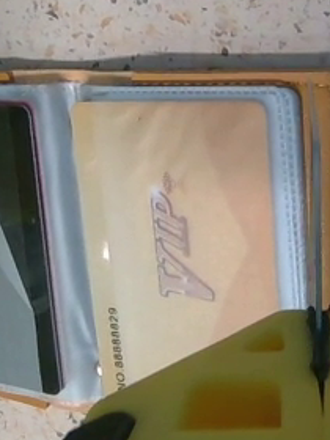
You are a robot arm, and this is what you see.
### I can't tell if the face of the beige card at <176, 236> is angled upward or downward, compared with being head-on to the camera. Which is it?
downward

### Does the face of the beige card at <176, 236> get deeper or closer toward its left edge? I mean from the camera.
deeper

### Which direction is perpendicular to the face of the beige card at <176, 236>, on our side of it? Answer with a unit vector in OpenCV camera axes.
x=-0.52, y=0.30, z=-0.80

